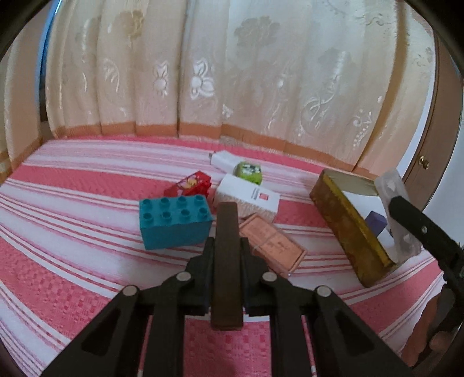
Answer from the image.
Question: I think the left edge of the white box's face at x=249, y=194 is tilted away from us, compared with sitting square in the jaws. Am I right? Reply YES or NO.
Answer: NO

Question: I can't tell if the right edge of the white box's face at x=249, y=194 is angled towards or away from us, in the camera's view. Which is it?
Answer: Away

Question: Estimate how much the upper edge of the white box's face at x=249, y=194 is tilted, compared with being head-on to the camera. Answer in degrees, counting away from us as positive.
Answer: 52

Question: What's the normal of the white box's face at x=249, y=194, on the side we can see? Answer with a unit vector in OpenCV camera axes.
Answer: [0.21, -0.77, -0.60]

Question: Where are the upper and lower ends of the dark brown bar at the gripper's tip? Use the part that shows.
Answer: x=227, y=202 and x=226, y=330

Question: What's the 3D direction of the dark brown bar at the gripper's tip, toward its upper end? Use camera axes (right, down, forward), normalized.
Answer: [-0.02, -0.60, 0.80]

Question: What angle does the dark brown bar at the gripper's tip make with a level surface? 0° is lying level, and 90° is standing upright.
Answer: 1 degree

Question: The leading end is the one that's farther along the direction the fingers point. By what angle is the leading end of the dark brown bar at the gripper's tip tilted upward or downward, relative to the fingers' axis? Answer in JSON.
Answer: {"direction": "up", "degrees": 25}

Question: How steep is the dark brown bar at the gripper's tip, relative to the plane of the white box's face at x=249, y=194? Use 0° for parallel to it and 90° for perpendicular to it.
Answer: 1 degree

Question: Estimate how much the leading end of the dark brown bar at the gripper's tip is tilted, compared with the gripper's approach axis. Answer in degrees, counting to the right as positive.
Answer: 1

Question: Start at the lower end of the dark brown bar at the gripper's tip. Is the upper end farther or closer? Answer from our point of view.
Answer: Farther

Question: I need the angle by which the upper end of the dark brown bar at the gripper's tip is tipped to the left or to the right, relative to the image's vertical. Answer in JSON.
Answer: {"direction": "none", "degrees": 0}

